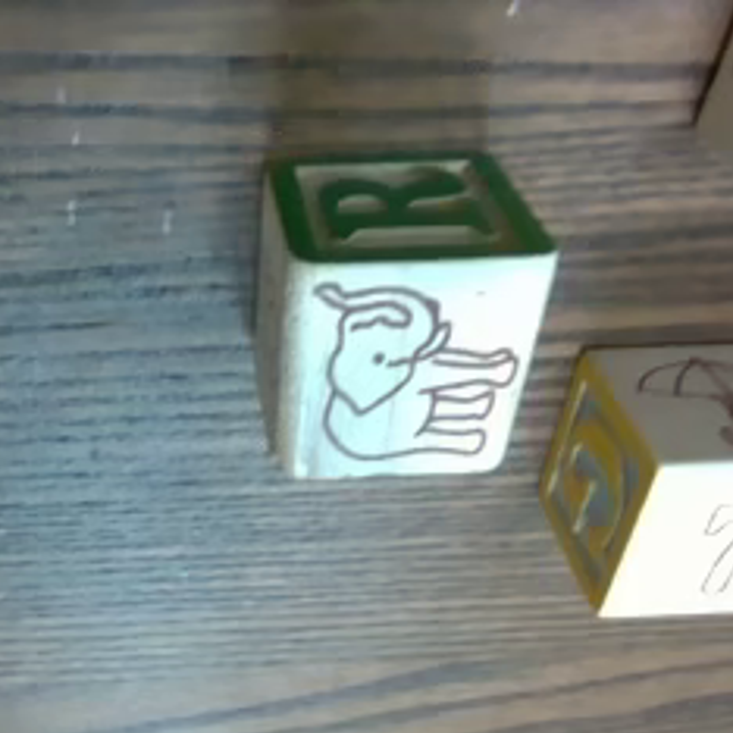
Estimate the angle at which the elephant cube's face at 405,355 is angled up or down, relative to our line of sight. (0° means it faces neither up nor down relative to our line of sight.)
Down by 33°
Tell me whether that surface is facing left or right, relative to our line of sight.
Right
